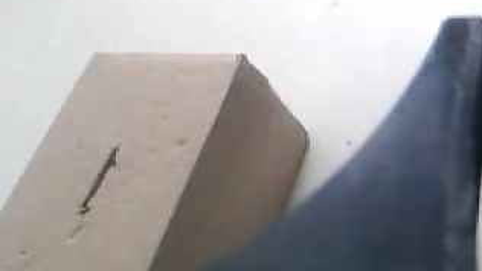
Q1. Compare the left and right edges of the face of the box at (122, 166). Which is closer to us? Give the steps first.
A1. Normal (right, down, forward): x=-0.51, y=-0.46, z=-0.73
Result: right

